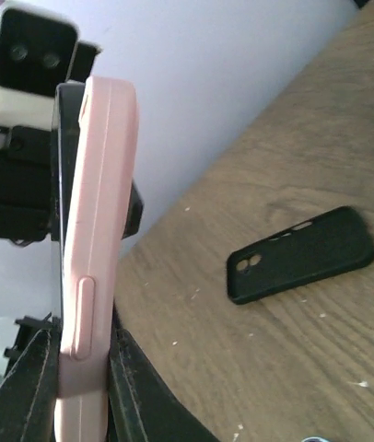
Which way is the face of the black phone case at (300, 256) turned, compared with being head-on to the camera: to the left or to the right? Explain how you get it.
Normal (right, down, forward): x=-0.66, y=-0.58, z=-0.48
Result: Left.

